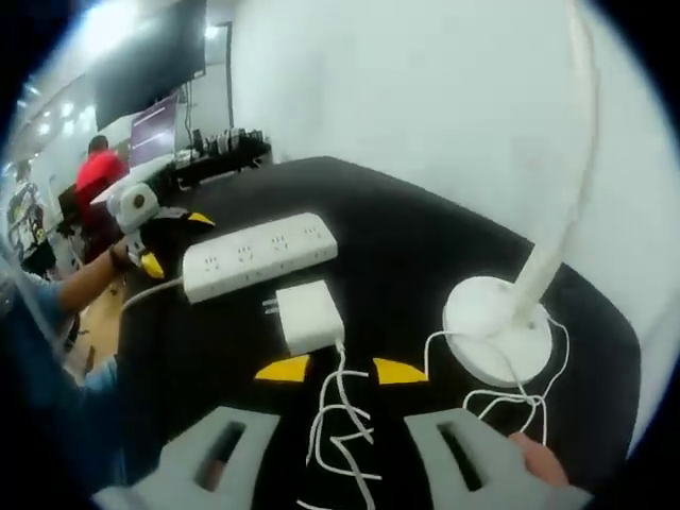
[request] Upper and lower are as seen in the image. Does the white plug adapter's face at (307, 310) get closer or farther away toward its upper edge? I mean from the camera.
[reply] Farther away
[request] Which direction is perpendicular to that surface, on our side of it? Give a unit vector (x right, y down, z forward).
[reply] [-0.02, -0.79, -0.62]
